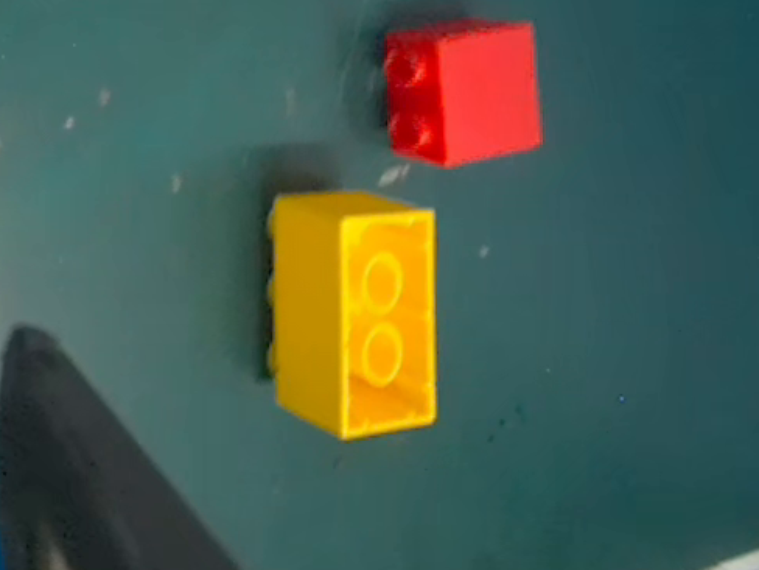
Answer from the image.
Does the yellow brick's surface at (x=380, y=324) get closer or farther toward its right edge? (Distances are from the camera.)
Farther
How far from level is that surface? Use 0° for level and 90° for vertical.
2 deg
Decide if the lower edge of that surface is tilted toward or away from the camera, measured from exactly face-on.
Away
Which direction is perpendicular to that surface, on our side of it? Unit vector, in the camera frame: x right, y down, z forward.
[0.76, 0.27, -0.59]
